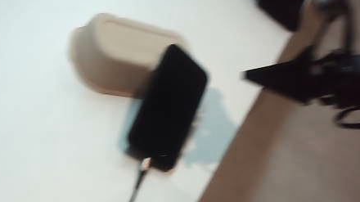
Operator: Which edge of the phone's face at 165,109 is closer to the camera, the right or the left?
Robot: Left
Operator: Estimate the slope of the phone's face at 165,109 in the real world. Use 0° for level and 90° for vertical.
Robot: 23 degrees
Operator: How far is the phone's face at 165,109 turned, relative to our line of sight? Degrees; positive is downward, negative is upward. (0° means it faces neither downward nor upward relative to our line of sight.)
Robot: -12
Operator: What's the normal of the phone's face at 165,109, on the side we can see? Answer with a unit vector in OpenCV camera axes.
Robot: x=0.65, y=-0.18, z=-0.74
